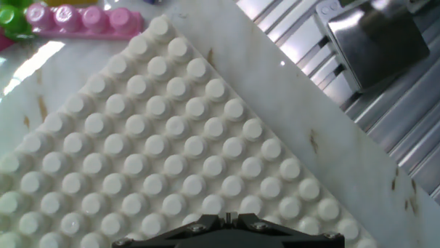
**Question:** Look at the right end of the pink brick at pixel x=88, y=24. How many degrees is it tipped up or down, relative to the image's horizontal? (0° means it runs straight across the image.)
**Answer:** down by 3 deg

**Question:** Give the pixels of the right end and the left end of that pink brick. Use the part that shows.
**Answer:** x=142, y=27 and x=27, y=20

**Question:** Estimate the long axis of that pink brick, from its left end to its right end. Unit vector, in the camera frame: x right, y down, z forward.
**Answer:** x=1.00, y=0.06, z=-0.03

